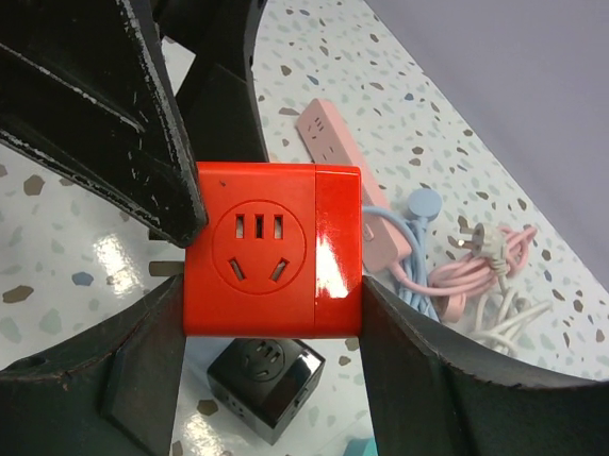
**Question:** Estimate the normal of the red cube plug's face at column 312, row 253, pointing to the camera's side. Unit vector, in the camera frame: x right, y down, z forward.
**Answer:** x=0.09, y=-0.13, z=-0.99

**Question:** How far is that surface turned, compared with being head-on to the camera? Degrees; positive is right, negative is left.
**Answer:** 6

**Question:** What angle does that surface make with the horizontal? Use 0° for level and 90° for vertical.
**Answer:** 29 deg

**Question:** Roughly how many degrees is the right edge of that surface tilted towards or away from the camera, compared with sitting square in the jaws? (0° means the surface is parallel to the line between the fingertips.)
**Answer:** Away by 2 deg

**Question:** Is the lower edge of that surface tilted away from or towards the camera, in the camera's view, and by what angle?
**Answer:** Towards by 4 deg

